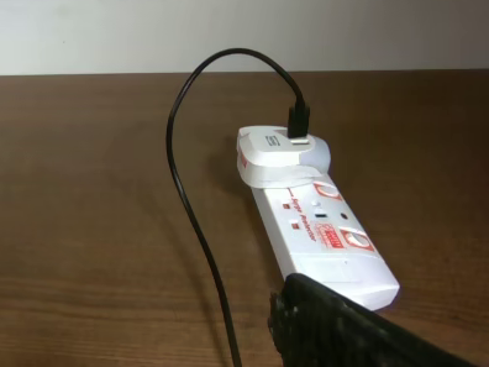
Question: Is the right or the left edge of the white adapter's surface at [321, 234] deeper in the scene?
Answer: The right edge

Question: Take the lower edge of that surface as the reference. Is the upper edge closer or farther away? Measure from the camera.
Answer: Farther away

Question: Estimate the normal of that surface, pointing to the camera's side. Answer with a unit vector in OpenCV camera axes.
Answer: [0.14, -0.76, -0.64]

